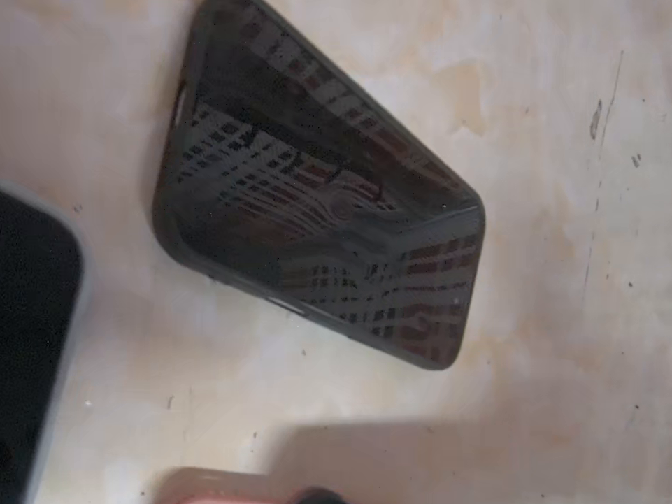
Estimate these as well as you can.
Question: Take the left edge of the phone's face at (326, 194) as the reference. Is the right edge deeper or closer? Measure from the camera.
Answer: deeper

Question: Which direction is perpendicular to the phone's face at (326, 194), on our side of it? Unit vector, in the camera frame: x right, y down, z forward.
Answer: (0.72, -0.07, -0.69)

